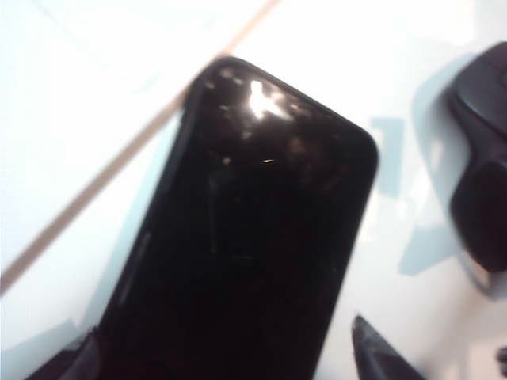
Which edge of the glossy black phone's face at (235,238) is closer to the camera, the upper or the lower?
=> the upper edge
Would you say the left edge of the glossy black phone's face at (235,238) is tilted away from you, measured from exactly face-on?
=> no
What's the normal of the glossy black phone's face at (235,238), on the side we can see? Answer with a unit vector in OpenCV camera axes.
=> (0.39, 0.09, -0.92)
